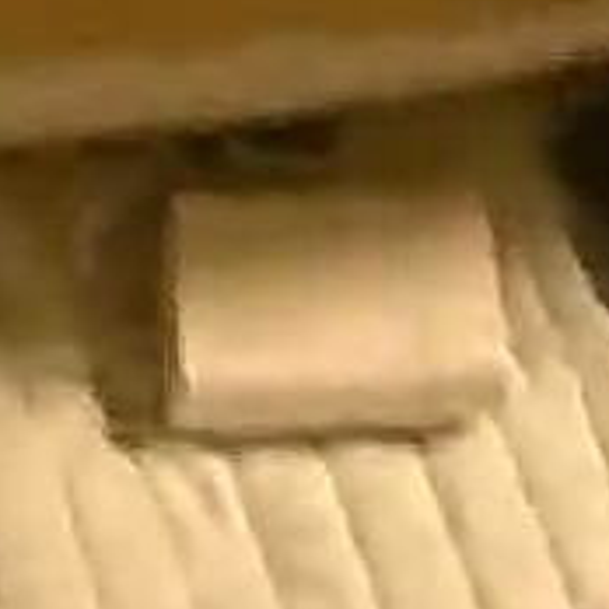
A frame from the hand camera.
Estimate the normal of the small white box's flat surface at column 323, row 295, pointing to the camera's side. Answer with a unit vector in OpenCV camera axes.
x=0.16, y=-0.40, z=-0.90
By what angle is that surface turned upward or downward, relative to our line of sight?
Upward by 24 degrees
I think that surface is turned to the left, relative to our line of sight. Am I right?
No
